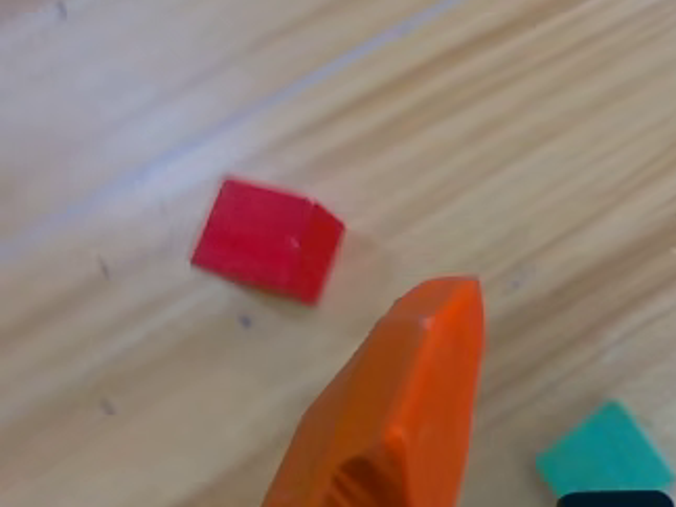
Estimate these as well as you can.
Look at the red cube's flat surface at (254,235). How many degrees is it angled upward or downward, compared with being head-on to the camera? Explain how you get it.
Normal (right, down, forward): x=-0.33, y=-0.24, z=-0.91
Result: Upward by 16°
